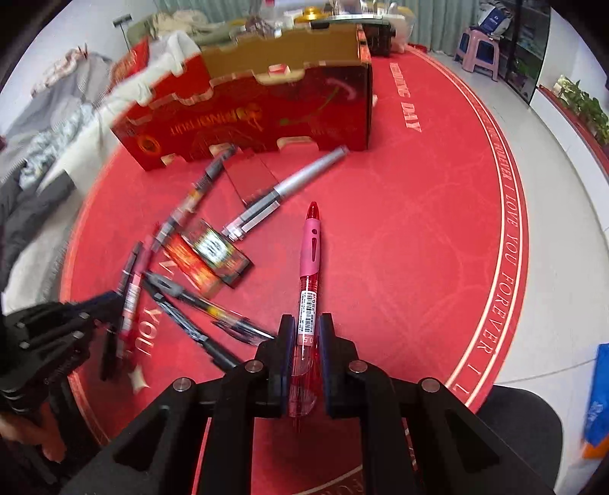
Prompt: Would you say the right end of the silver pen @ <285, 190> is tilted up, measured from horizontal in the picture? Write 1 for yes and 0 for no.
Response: 1

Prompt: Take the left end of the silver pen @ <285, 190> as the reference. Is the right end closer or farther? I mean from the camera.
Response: Farther

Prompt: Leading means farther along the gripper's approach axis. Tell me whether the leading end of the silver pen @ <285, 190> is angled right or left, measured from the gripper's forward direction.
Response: Right

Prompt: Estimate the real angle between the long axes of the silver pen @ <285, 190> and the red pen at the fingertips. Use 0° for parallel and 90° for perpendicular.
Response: 44 deg

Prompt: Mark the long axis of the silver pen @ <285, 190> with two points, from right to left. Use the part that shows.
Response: <346, 147> and <226, 238>

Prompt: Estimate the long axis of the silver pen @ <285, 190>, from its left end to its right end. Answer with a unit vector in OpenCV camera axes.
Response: (0.73, -0.64, 0.24)

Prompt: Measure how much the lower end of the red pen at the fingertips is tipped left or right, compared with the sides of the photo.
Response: Left by 3 deg

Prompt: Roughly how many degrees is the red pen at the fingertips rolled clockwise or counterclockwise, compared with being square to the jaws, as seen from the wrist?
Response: Clockwise by 3 deg

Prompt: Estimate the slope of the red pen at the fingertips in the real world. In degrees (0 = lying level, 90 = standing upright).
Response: 1 deg

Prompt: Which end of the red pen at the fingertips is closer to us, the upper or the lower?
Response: Lower

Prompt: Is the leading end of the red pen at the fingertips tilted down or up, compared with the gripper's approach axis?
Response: Up

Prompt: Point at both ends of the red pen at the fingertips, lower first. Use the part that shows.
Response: <302, 418> and <312, 201>

